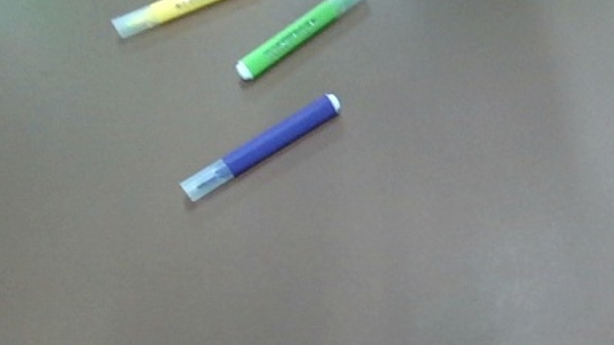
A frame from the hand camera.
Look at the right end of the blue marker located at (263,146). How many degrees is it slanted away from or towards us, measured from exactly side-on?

6° away

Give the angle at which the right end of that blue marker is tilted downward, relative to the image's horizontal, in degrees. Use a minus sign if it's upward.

-31

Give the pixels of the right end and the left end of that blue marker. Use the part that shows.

(338,100) and (186,193)

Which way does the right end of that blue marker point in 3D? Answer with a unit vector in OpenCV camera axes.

[0.84, -0.53, 0.13]

